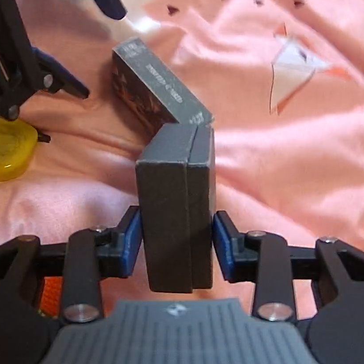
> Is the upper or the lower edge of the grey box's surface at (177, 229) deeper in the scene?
lower
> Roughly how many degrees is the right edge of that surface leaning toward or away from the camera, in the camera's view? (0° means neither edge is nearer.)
3 deg toward
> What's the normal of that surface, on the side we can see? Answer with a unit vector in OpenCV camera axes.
x=-0.04, y=0.39, z=-0.92
